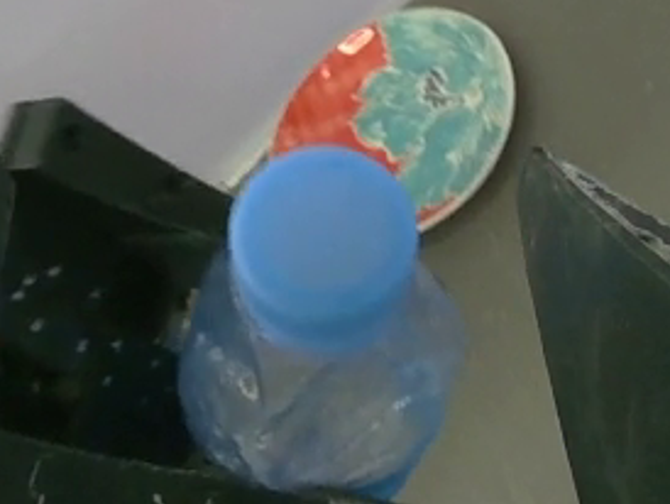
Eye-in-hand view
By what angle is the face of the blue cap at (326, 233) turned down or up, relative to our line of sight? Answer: up by 21 degrees
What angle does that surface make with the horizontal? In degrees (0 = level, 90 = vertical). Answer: 39 degrees
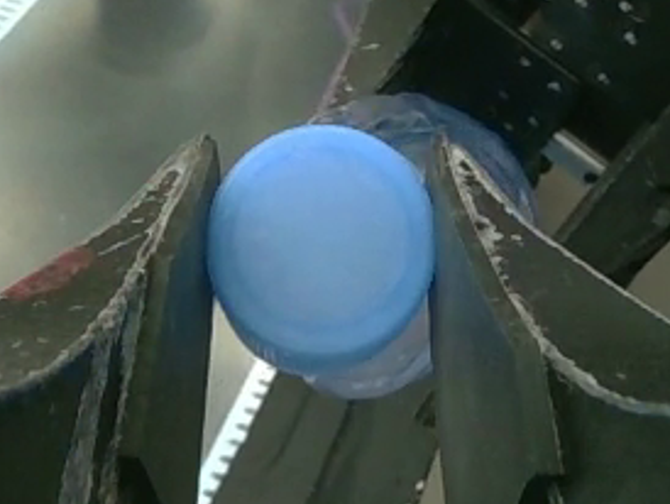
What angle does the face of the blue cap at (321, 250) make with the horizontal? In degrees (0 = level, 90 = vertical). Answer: 18 degrees
